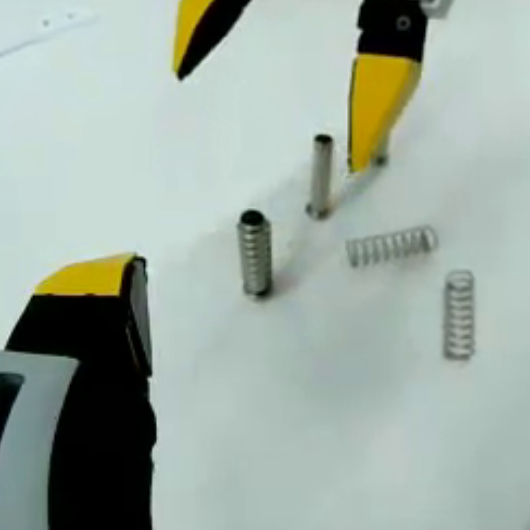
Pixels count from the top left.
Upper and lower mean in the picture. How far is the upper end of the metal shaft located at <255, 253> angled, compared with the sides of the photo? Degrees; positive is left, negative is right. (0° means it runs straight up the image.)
3
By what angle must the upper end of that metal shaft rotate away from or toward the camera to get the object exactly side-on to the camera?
turn it away from the camera by 50°
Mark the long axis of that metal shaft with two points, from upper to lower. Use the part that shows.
<254, 209> and <258, 296>
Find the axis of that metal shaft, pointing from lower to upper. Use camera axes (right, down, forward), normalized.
[-0.01, -0.63, -0.78]
